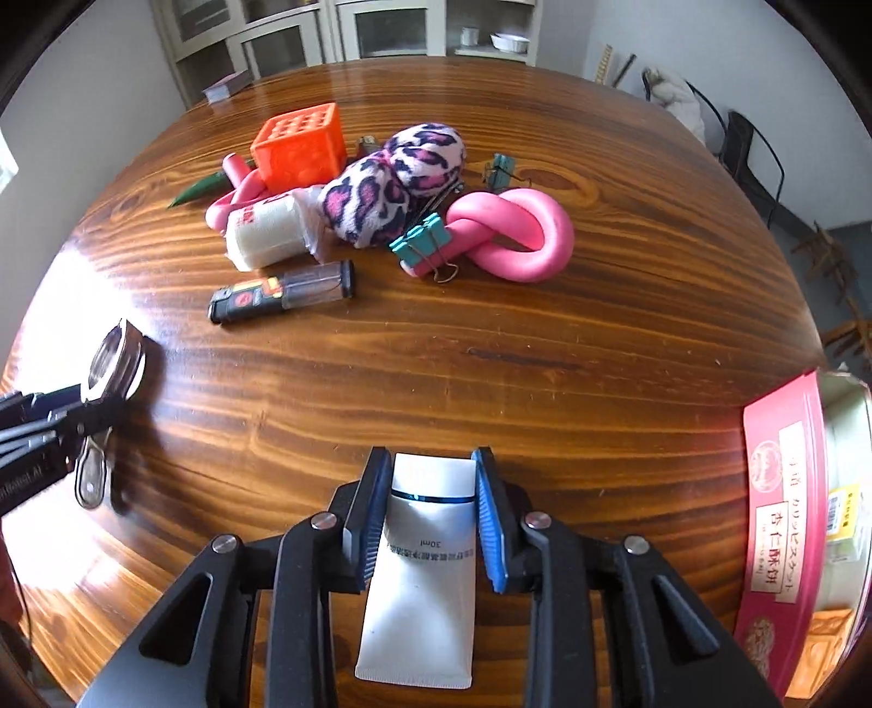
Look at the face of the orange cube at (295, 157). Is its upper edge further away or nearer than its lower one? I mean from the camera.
nearer

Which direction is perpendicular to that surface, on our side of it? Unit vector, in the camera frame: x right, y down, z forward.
x=0.15, y=0.85, z=-0.50

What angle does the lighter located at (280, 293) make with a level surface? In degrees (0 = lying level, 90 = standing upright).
2°

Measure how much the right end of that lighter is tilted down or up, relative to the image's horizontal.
13° up

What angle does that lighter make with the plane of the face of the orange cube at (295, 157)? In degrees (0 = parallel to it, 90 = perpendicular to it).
3°

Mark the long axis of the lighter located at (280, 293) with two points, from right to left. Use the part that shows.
(355, 277) and (207, 313)

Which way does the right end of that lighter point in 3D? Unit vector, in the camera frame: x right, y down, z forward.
x=0.98, y=-0.17, z=0.13

